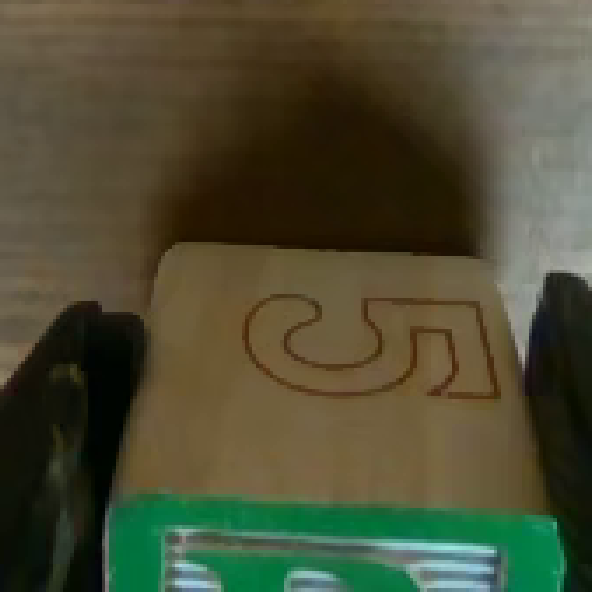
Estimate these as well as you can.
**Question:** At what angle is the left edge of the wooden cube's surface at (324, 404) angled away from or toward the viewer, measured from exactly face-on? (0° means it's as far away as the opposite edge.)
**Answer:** toward by 6 deg

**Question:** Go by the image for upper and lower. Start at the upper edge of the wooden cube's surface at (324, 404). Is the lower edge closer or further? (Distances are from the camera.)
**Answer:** closer

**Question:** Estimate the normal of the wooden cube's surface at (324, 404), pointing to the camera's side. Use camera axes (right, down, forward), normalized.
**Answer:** (0.05, -0.81, -0.58)

